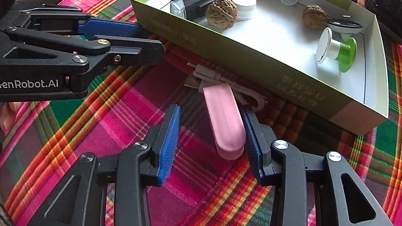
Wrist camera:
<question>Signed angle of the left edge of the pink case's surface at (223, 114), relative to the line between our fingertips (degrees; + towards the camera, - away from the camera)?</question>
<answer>-6</answer>
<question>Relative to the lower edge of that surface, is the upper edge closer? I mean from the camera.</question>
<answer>no</answer>
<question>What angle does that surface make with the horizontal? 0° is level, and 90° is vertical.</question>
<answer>6°</answer>
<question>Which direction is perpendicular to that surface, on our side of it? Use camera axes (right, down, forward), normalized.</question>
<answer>[-0.13, -0.46, -0.88]</answer>
